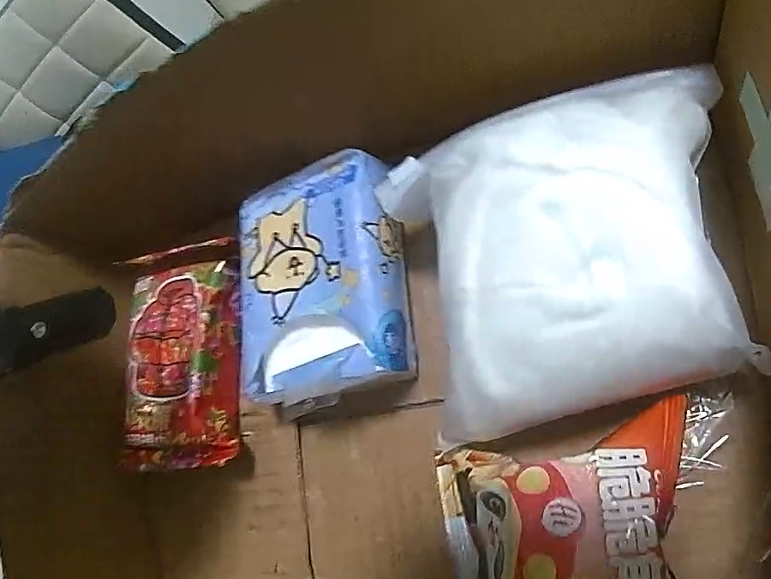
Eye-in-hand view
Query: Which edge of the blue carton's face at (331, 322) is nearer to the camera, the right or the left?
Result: the right edge
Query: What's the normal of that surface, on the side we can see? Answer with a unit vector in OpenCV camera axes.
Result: x=-0.46, y=-0.13, z=-0.88
